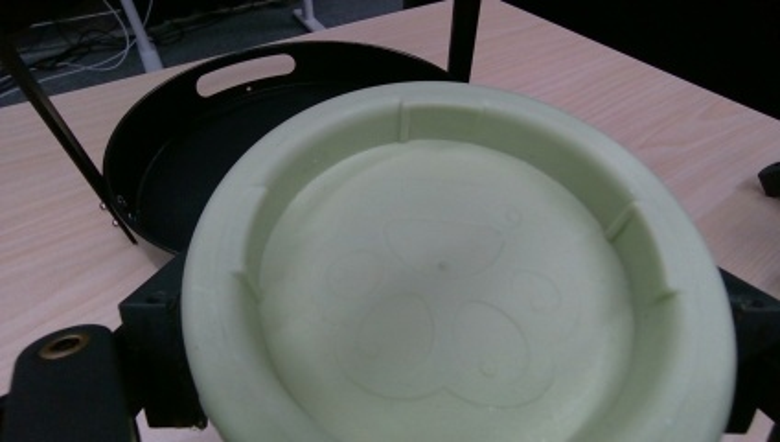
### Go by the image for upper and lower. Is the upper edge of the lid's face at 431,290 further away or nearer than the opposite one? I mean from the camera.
further away

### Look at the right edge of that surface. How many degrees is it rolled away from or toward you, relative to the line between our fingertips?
2° away

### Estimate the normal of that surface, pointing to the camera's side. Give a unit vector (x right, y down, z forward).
x=0.03, y=-0.54, z=-0.84

